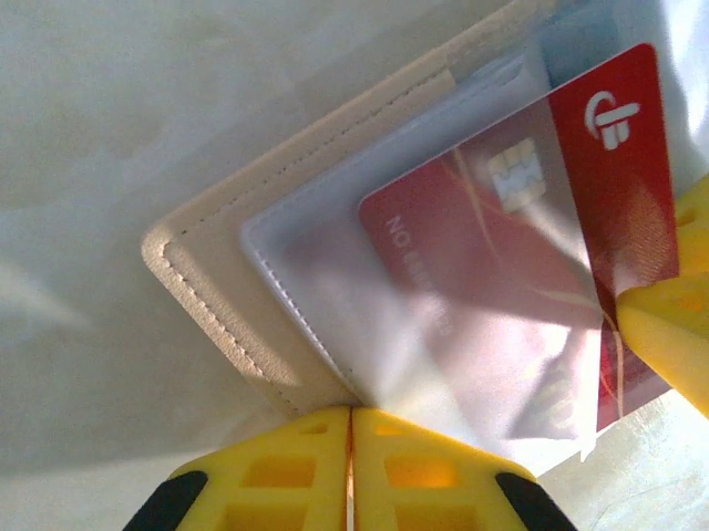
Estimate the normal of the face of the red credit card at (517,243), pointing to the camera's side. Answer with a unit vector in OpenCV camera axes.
x=0.17, y=0.40, z=-0.90
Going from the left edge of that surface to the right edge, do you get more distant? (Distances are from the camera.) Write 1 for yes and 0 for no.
1
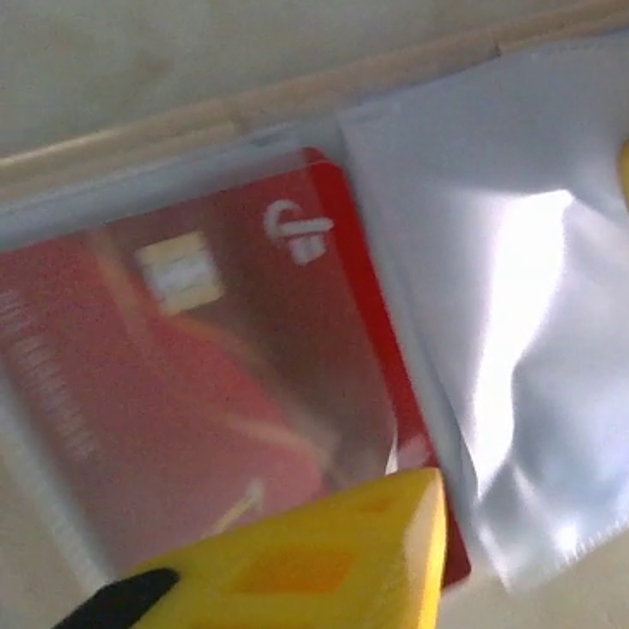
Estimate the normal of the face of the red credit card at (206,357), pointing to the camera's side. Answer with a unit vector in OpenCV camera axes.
x=-0.08, y=0.26, z=-0.96
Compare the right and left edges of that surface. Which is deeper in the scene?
left
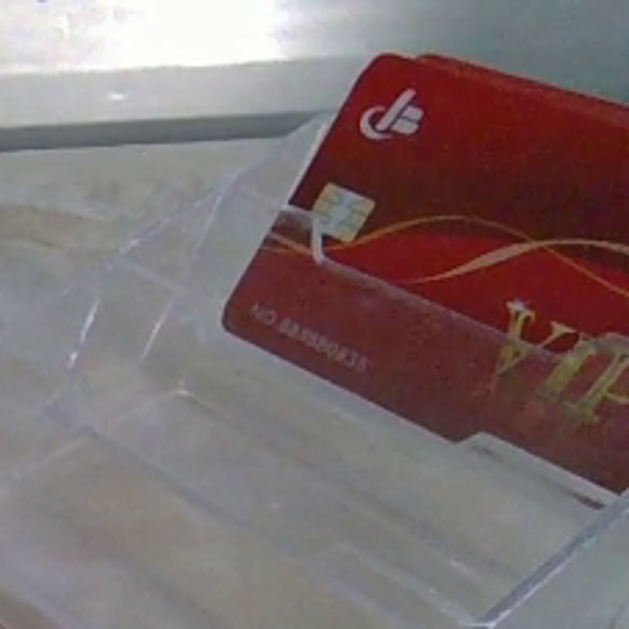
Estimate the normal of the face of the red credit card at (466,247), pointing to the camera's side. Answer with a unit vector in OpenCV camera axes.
x=-0.37, y=-0.11, z=-0.92
